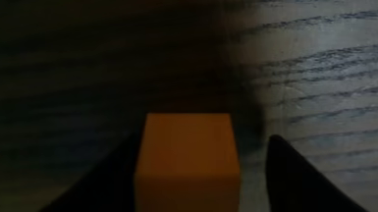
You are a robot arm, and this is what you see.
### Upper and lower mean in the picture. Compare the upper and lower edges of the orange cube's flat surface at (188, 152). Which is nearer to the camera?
lower

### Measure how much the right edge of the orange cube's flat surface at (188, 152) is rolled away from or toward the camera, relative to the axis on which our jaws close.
away by 3 degrees

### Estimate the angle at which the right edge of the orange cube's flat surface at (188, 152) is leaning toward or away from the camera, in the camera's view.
away by 1 degree

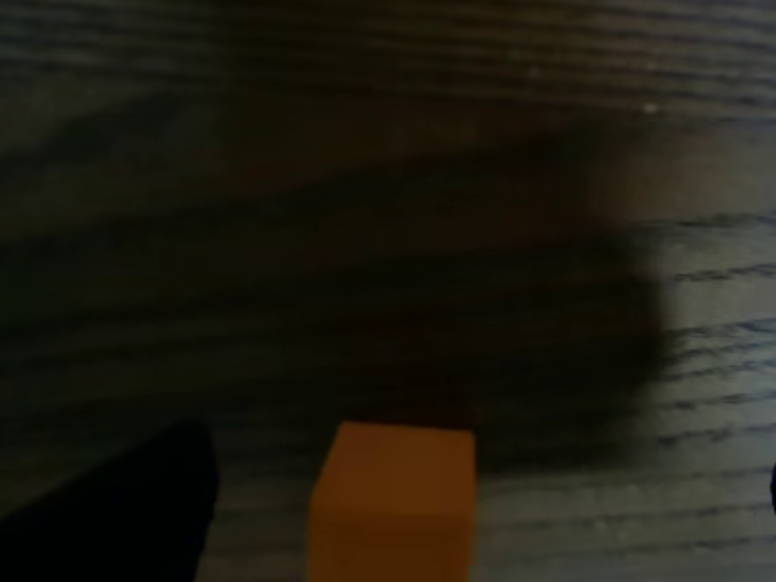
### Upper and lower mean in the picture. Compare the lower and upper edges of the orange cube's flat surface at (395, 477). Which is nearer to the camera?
lower

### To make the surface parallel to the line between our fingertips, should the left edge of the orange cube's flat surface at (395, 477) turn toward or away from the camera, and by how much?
turn it away from the camera by 5 degrees

